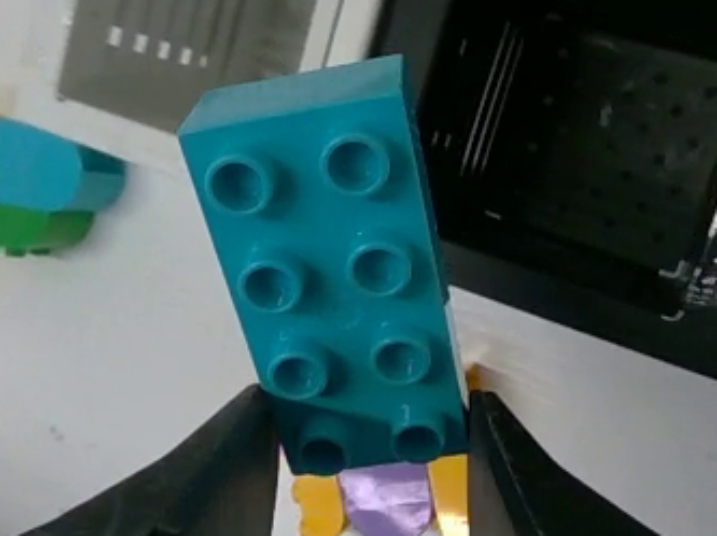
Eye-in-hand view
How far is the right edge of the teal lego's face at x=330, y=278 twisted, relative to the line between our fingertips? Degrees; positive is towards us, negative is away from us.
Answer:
0
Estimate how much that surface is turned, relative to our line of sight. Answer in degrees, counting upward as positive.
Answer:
-27
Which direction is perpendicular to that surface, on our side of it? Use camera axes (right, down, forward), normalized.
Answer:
x=-0.06, y=0.45, z=-0.89
